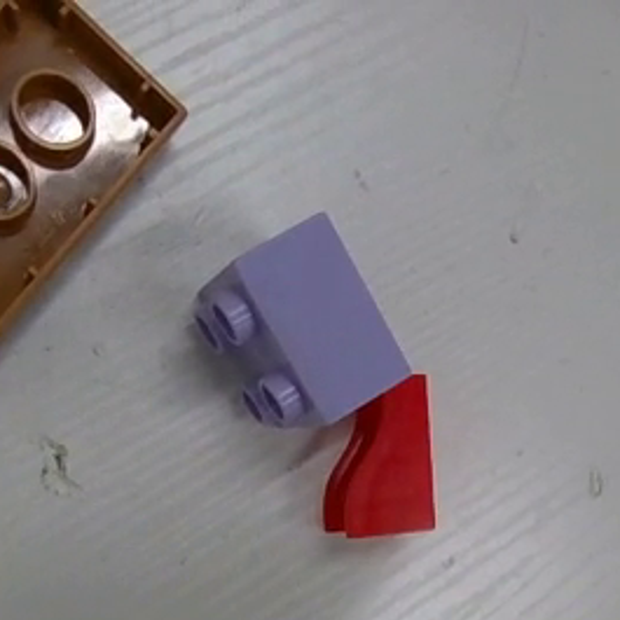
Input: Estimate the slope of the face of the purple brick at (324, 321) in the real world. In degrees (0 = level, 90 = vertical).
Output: 1°.
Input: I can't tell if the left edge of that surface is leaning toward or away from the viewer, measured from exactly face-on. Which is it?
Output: Toward.
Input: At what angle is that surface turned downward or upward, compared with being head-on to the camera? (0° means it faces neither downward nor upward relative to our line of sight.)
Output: 7° up.
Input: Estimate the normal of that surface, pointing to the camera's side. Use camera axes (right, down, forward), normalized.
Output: [0.29, -0.13, -0.95]
